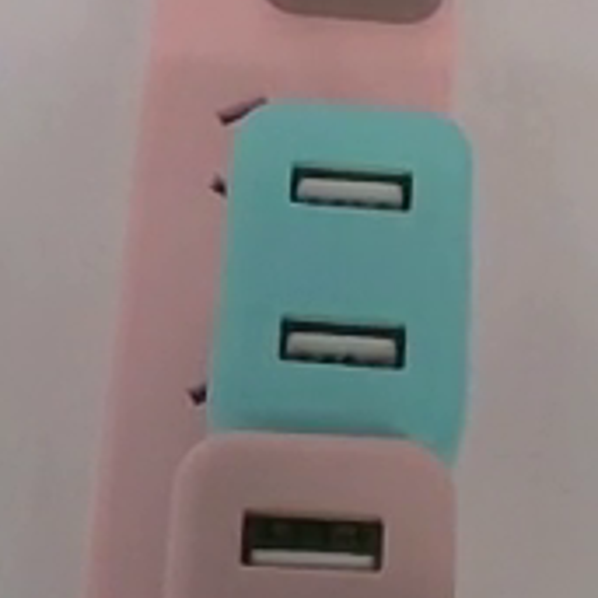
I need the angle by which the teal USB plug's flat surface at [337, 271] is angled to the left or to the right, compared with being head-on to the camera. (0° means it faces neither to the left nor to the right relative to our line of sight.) To the right by 2 degrees.
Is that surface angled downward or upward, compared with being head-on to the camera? Upward.
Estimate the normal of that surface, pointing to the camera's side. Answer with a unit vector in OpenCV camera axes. x=0.01, y=-0.36, z=-0.93
